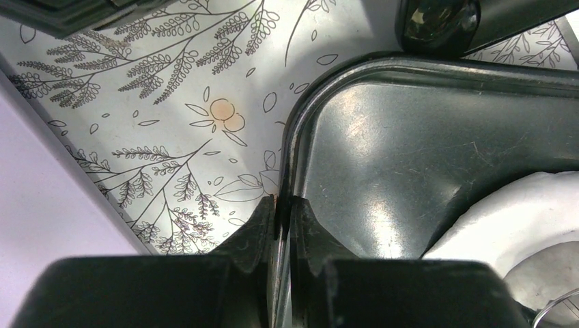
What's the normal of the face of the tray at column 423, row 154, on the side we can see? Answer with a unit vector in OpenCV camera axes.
x=0.09, y=0.49, z=-0.87
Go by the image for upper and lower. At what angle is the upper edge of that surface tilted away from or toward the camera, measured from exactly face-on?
toward by 31°
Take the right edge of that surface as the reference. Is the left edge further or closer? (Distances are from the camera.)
closer
